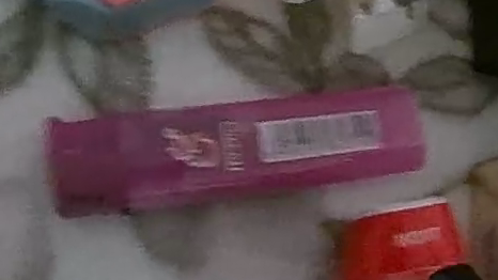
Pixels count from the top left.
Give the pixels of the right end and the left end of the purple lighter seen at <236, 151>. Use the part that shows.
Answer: <424, 124> and <46, 174>
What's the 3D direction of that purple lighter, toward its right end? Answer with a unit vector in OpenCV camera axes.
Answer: (0.96, -0.12, 0.25)
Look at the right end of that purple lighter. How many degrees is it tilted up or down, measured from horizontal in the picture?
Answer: 8° up
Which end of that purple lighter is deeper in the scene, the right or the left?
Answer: Right
